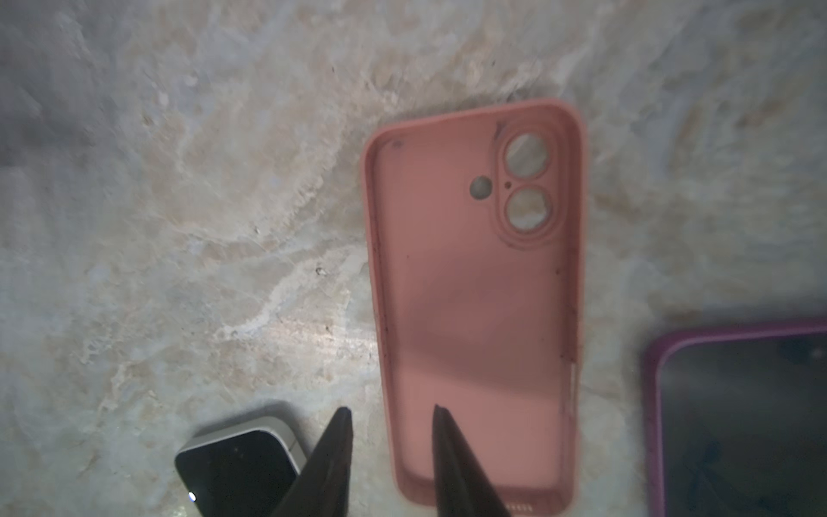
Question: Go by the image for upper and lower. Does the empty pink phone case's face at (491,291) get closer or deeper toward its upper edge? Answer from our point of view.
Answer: closer

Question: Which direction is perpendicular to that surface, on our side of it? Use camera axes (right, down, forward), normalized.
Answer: [-0.12, 0.19, -0.97]

